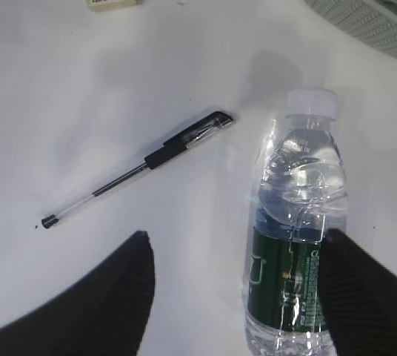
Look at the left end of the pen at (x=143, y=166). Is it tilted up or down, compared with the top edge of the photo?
Down
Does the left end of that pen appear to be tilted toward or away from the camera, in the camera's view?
Away from the camera
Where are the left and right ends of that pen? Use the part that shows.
(x=43, y=226) and (x=229, y=114)
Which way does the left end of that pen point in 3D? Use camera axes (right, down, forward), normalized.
[-0.85, 0.51, 0.13]
